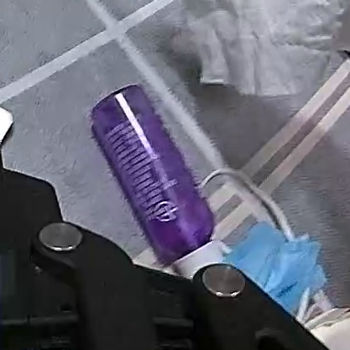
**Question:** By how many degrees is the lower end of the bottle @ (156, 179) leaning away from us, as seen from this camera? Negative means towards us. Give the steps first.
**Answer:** Ends: lower (199, 265); upper (110, 94)
Axis, upper to lower (right, down, forward): [0.49, 0.87, -0.12]
Result: -7

